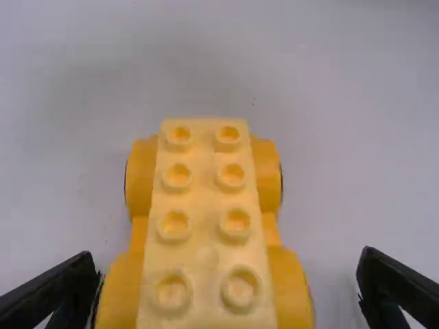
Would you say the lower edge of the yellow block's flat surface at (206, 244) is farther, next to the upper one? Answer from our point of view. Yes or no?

No.

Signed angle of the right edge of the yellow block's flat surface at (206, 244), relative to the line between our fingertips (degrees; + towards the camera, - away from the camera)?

-5

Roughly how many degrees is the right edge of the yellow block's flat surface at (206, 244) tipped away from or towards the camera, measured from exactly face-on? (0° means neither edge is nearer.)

Away by 2°.

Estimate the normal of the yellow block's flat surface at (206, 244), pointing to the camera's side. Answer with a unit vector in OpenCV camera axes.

[0.07, -0.60, -0.80]

